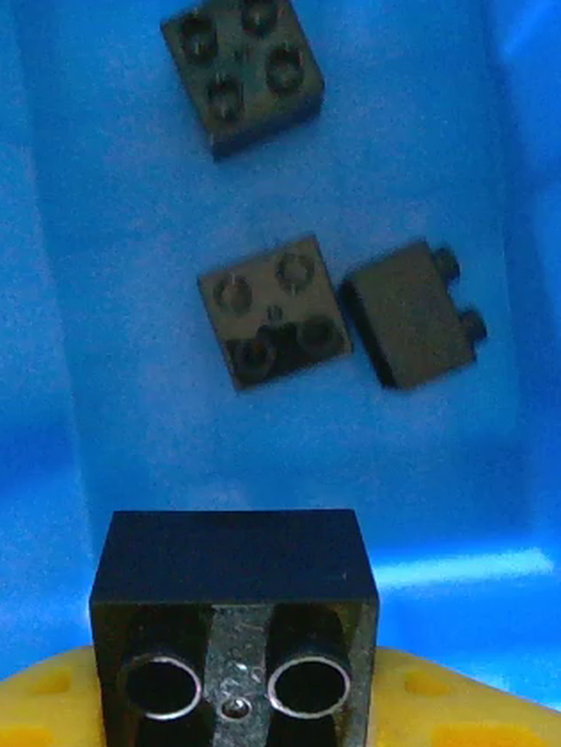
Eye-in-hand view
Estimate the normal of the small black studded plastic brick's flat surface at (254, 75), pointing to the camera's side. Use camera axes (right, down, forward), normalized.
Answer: [0.06, 0.15, -0.99]
